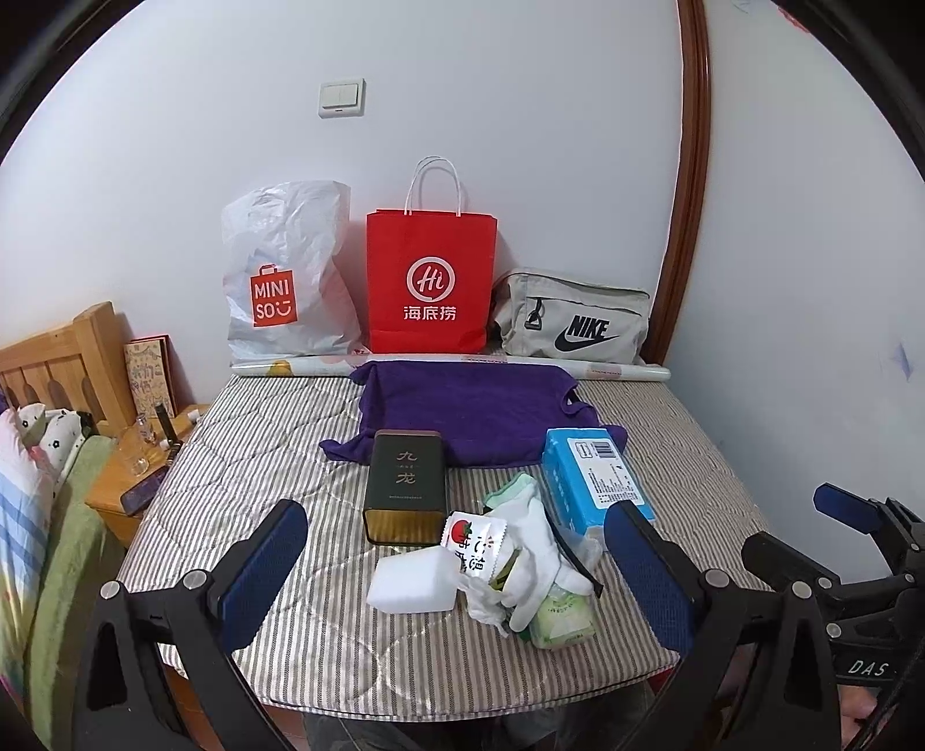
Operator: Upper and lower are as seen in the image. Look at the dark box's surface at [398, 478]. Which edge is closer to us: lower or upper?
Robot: the lower edge
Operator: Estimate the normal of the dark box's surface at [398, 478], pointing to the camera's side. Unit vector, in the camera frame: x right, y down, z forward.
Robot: [0.08, -0.86, -0.50]
